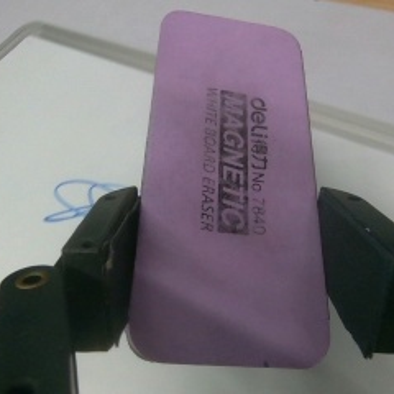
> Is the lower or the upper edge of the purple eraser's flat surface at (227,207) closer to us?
lower
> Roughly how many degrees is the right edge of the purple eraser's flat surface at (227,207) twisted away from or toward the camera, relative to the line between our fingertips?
5 degrees away
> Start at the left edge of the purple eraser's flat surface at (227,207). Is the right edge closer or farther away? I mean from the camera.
farther away
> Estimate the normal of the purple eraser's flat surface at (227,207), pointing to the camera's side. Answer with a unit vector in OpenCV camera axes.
[0.11, -0.34, -0.93]
